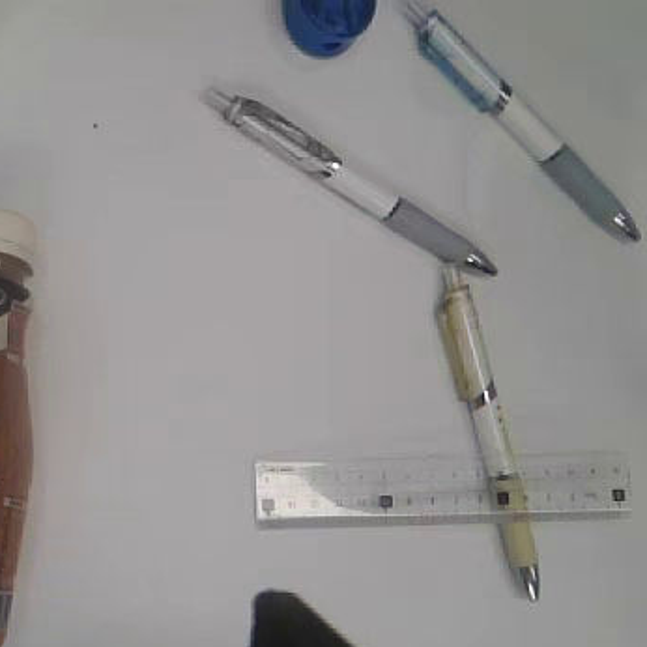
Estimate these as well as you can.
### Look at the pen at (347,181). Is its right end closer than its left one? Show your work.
Ends: right (493,276); left (209,90)
Axis, left to right (right, down, forward): (0.80, 0.54, 0.26)
Result: no

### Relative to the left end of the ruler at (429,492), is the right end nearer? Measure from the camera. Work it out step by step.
Ends: right (630,488); left (256,495)
Axis, left to right (right, down, forward): (0.92, 0.02, 0.40)
Result: no

